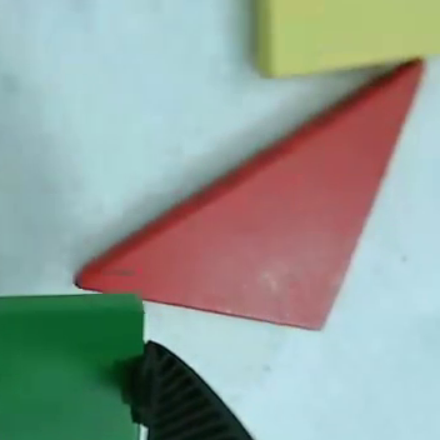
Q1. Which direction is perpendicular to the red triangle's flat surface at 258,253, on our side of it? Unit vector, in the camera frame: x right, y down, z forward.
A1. [0.28, 0.36, -0.89]

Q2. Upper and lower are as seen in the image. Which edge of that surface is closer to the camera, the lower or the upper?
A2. Upper

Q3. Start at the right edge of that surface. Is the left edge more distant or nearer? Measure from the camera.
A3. Nearer

